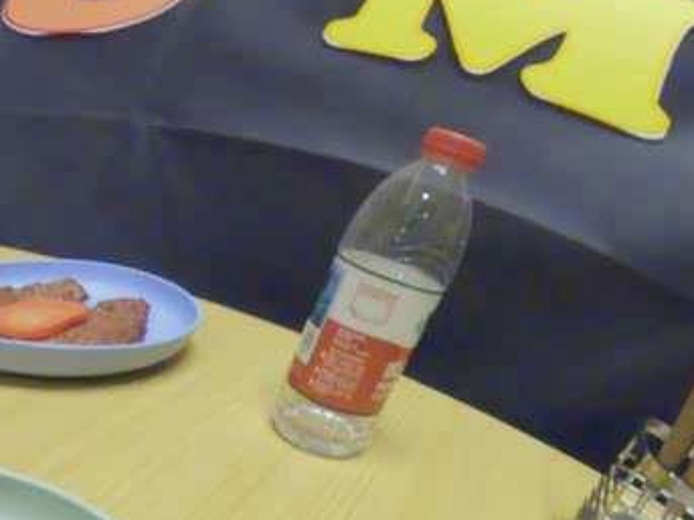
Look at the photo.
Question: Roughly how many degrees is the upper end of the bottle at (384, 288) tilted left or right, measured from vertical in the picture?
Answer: 24 degrees right

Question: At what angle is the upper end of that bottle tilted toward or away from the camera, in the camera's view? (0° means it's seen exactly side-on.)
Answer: 7 degrees toward

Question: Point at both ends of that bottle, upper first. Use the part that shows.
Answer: (455, 132) and (312, 451)

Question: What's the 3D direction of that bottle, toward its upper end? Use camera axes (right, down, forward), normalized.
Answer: x=0.33, y=-0.94, z=-0.07

